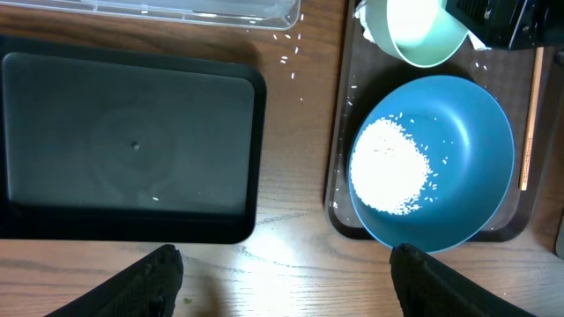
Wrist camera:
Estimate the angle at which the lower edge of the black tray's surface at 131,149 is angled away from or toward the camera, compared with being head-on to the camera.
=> 8° away
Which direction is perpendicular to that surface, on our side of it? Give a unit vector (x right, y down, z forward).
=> [0.15, 0.17, -0.97]
